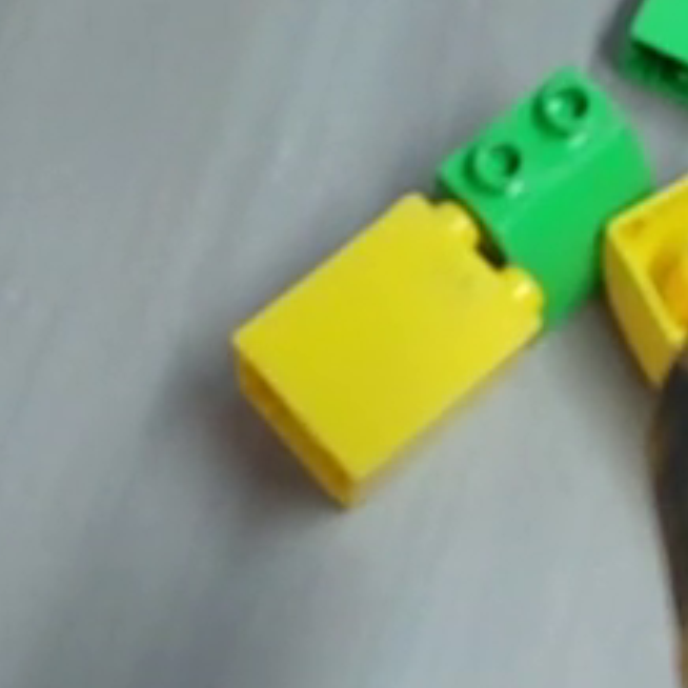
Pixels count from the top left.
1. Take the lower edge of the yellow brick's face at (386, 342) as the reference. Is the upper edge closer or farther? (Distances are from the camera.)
Farther
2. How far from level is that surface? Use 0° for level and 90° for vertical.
0°
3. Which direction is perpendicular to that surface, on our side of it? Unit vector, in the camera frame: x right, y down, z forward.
(0.03, -0.28, -0.96)
